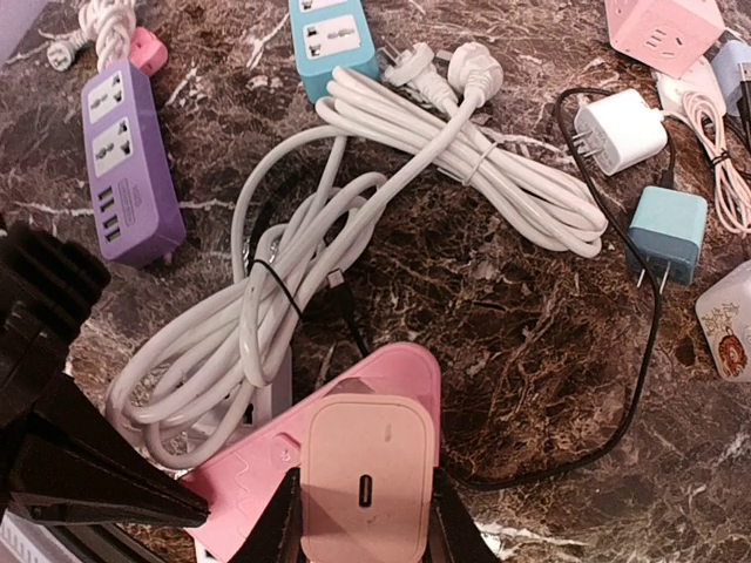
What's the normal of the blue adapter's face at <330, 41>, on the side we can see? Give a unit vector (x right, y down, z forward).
(-0.13, -0.20, -0.97)
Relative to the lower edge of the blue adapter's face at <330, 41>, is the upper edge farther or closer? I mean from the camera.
Farther.
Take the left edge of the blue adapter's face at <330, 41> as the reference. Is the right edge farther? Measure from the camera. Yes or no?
No.
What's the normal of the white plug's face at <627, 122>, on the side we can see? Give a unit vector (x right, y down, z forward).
(-0.15, -0.18, -0.97)
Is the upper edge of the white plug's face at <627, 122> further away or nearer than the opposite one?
Further away.
